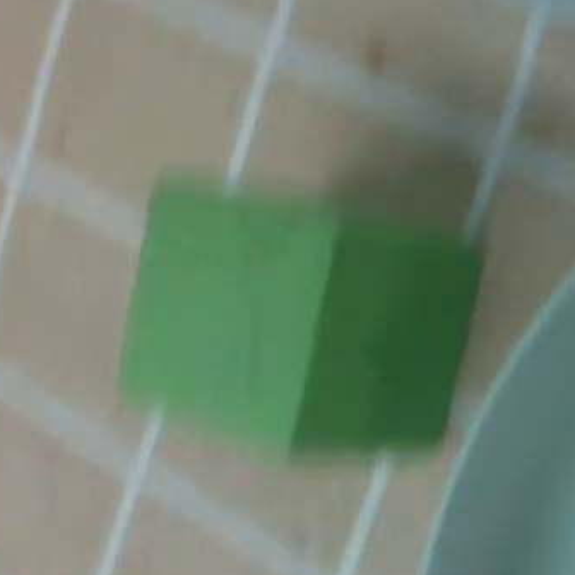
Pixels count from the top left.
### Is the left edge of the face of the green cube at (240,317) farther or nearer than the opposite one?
Farther

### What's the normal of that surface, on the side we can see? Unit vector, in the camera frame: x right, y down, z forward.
(-0.66, -0.07, -0.75)

